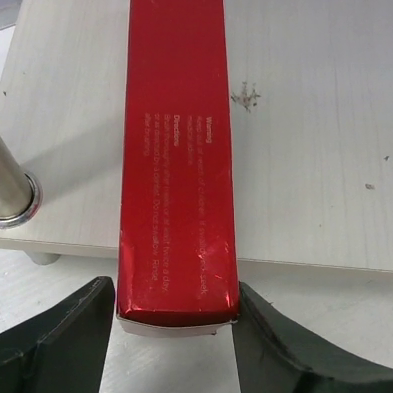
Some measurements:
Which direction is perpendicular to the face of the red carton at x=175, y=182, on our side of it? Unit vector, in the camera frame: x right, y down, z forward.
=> x=0.09, y=-0.39, z=-0.91
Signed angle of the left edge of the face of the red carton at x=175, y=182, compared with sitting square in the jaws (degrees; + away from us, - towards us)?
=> -4
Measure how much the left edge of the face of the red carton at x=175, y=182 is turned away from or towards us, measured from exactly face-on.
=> 2° towards.
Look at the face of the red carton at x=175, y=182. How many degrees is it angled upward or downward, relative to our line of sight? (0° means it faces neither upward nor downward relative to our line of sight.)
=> 25° up.
